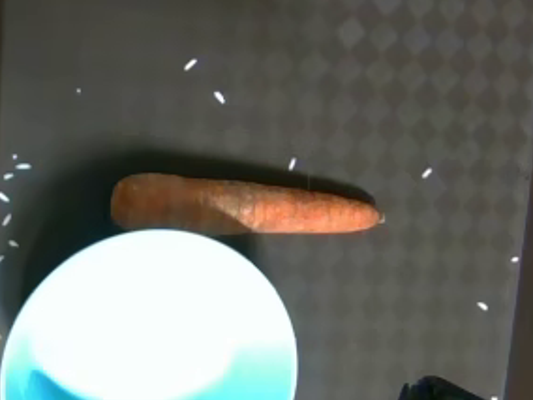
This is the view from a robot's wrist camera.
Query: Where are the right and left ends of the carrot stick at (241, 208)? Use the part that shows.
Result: (382, 219) and (111, 198)
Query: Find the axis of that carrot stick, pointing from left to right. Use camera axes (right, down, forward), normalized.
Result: (0.91, 0.07, 0.42)
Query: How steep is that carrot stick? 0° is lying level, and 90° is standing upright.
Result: 0°
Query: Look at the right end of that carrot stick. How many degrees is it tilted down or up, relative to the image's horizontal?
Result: Down by 4°
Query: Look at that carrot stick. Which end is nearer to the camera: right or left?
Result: Left
